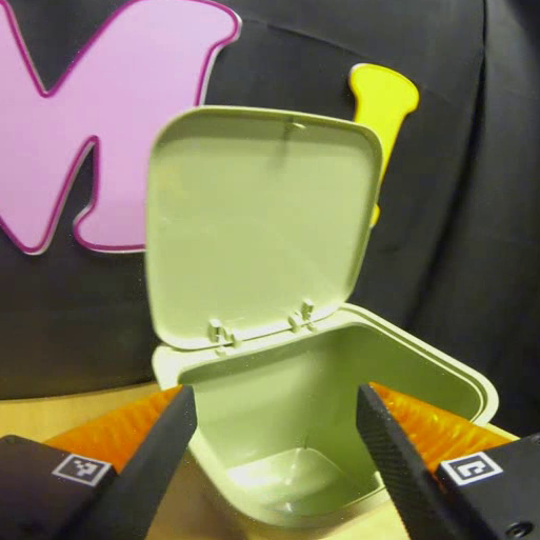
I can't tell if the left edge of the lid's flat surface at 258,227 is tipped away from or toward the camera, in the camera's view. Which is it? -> toward the camera
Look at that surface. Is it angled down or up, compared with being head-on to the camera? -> down
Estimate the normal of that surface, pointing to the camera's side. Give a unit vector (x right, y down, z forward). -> (0.49, 0.46, -0.74)
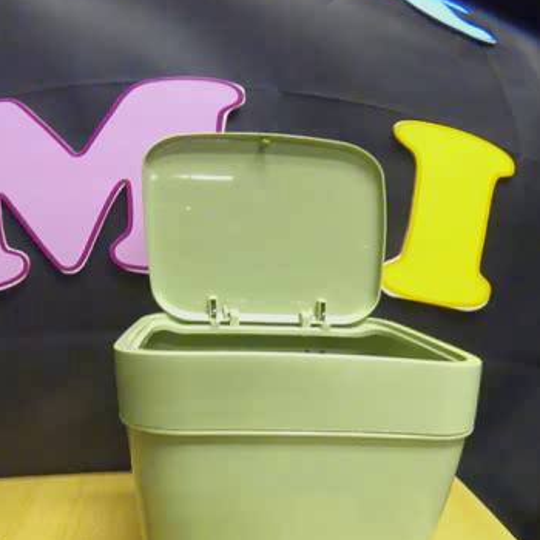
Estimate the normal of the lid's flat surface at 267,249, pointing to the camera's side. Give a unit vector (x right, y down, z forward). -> (0.14, 0.00, -0.99)
